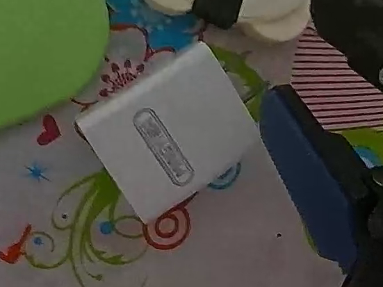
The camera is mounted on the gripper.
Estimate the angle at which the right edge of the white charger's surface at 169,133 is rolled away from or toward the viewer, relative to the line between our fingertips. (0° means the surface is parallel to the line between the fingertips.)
Away by 6°.

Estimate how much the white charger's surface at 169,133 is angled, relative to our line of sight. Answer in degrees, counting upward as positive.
-6

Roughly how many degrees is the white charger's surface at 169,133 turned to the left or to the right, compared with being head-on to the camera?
Right by 15°.

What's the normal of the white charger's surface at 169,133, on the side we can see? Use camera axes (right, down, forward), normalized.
x=0.31, y=0.13, z=-0.94

